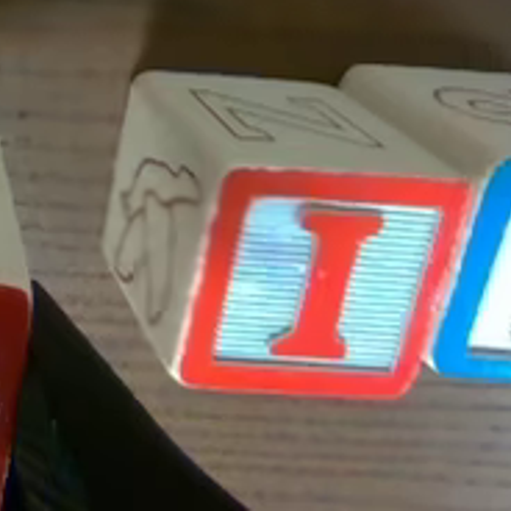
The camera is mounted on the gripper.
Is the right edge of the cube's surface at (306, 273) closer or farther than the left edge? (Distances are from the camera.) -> farther
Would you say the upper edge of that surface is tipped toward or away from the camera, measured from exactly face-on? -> toward
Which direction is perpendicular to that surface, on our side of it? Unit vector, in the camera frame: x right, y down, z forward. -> (0.39, 0.50, -0.77)
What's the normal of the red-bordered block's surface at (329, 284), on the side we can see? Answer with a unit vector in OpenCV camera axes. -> (0.40, 0.50, -0.77)
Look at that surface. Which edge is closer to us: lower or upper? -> upper
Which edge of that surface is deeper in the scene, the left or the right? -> right
